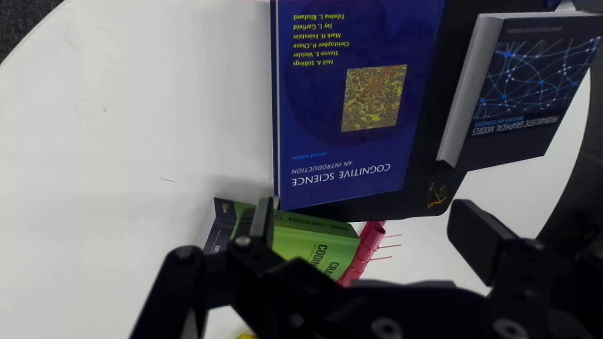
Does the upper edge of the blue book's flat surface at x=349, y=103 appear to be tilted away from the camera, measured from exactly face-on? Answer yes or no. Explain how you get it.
Normal (right, down, forward): (0.30, 0.51, -0.81)
Result: No.
